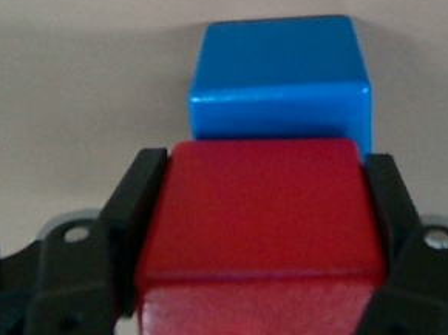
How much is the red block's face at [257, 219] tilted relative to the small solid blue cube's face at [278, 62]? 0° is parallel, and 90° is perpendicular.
3 degrees
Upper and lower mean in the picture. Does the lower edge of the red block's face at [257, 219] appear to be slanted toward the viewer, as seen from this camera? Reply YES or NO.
YES
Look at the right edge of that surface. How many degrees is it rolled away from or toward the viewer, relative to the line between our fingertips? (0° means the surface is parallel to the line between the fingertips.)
1 degree away
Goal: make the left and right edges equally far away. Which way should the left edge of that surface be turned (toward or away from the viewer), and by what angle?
turn it 3 degrees toward the viewer
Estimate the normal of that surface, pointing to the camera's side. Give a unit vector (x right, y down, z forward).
(-0.06, -0.77, -0.63)
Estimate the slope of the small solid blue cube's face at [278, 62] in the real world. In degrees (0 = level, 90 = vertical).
88 degrees
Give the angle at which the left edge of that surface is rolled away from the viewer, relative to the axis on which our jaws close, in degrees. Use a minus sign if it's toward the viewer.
1
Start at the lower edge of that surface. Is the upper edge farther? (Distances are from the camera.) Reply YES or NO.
YES
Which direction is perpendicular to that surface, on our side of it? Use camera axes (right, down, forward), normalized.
(-0.10, -0.78, -0.61)
